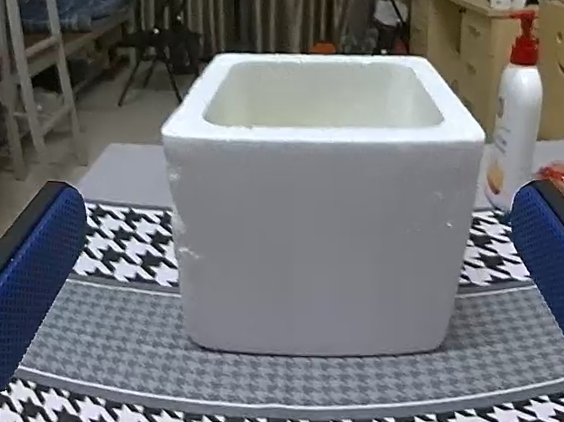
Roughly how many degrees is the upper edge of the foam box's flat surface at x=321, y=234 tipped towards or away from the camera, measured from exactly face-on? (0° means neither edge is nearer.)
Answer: towards the camera by 34 deg
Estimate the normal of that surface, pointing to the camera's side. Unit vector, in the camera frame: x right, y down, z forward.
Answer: x=-0.06, y=0.52, z=-0.85
